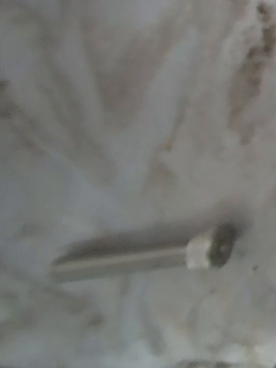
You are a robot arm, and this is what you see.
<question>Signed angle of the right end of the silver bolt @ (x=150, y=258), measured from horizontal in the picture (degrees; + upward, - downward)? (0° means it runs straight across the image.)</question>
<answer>8</answer>
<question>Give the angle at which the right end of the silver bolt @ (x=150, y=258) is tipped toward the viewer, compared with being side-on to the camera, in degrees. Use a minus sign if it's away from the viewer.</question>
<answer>45</answer>
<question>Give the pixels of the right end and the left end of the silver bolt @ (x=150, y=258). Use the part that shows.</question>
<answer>(x=233, y=247) and (x=48, y=273)</answer>
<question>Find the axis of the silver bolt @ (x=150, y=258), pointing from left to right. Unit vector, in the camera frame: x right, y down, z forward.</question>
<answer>[0.70, -0.03, -0.71]</answer>
